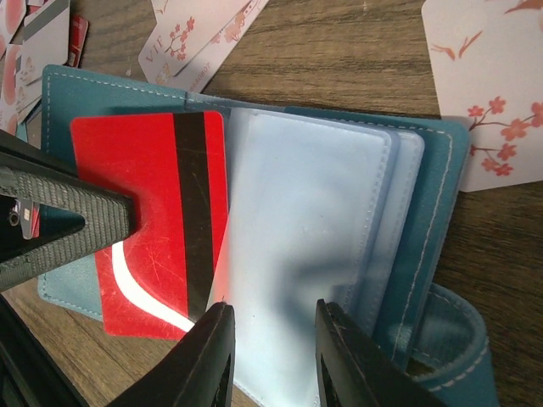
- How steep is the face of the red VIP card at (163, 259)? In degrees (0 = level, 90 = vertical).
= 33°.
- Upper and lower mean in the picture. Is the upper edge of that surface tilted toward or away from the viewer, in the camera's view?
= Toward.
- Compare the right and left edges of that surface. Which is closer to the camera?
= Right.
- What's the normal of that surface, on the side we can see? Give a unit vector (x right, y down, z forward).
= (-0.09, 0.13, -0.99)
